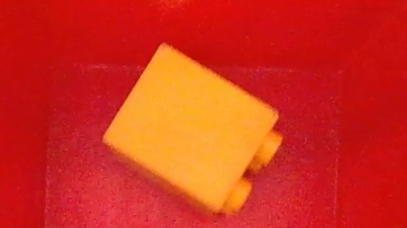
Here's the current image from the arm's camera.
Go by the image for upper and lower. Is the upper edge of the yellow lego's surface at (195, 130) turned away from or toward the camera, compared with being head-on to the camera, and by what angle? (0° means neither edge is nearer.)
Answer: Away by 12 deg
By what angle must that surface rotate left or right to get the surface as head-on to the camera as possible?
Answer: Turn it left by 2 deg
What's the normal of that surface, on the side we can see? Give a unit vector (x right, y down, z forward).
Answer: [0.05, -0.23, -0.97]
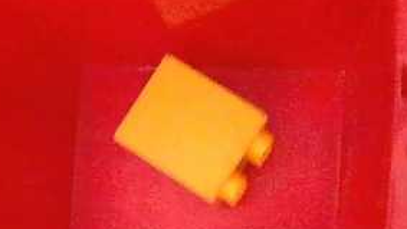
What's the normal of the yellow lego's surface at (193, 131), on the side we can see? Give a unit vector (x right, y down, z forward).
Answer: [-0.12, -0.19, -0.97]
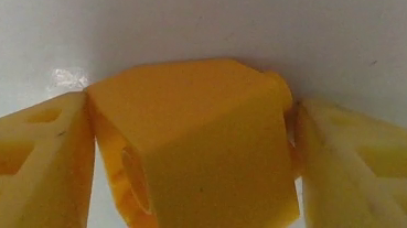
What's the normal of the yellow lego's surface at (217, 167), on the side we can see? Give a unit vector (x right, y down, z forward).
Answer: [0.46, 0.33, -0.83]
